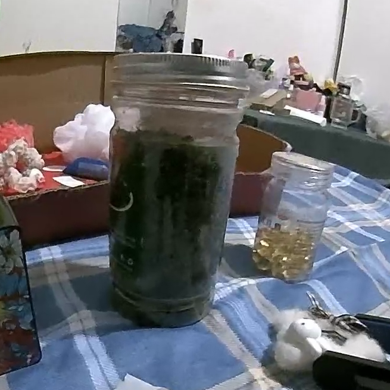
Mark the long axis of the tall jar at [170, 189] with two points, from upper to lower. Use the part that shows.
[178, 53] and [161, 327]
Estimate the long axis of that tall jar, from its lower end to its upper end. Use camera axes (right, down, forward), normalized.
(0.09, -0.95, -0.30)
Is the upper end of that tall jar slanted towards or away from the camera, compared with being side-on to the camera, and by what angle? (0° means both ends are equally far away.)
20° towards the camera
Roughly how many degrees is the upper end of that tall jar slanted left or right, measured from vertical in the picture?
4° right
